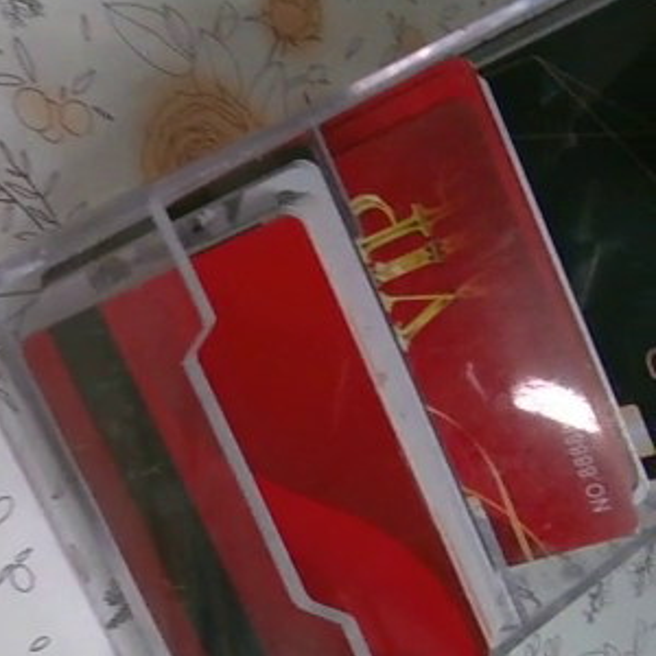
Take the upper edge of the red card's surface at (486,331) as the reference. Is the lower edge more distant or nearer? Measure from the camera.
More distant.
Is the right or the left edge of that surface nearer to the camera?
The left edge.
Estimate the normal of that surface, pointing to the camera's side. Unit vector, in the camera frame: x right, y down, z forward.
x=0.10, y=0.17, z=-0.98
